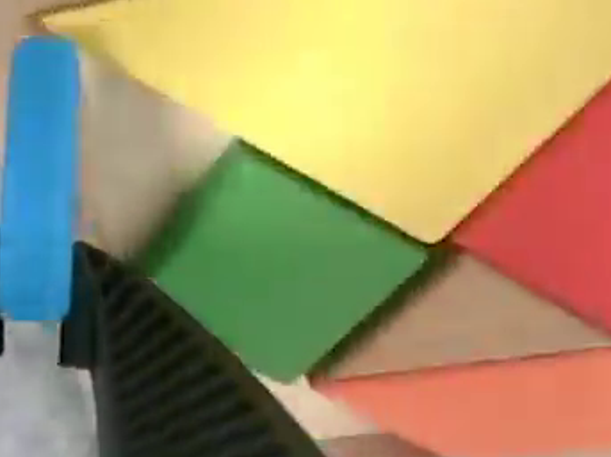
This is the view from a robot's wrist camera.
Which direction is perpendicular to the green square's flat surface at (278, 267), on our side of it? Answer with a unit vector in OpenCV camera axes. [0.18, 0.59, -0.79]
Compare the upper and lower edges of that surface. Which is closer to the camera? Upper
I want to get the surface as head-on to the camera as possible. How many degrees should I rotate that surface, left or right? Turn it 11° left
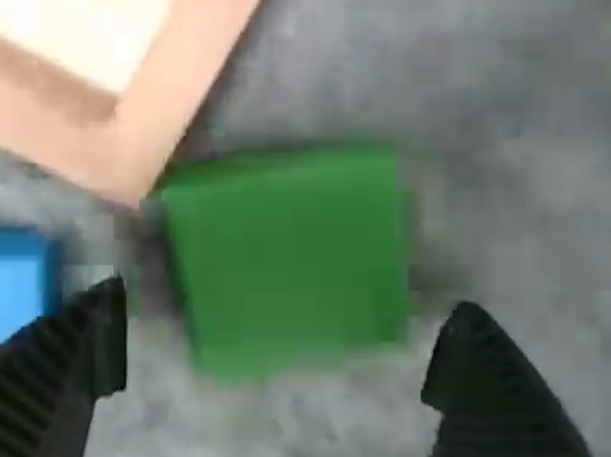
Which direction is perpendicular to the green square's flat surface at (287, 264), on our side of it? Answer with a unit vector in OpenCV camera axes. [0.17, 0.46, -0.87]
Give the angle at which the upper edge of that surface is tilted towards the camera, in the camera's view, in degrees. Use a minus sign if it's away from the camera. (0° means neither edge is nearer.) 30
